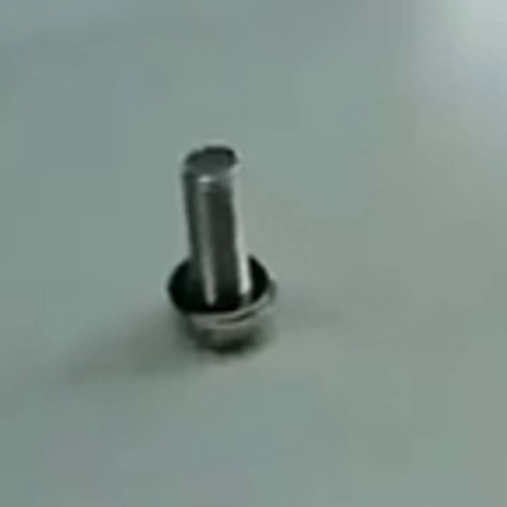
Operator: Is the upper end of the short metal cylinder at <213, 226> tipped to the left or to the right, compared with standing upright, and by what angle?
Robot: to the left by 1 degree
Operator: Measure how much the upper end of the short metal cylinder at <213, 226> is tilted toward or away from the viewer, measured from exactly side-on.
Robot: toward the viewer by 34 degrees
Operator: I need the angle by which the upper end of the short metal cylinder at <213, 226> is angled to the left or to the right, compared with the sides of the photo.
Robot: to the left by 6 degrees
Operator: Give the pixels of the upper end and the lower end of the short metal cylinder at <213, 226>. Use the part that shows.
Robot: <206, 146> and <223, 307>
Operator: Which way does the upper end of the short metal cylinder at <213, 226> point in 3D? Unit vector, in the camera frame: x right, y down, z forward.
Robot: [-0.06, -0.81, -0.59]
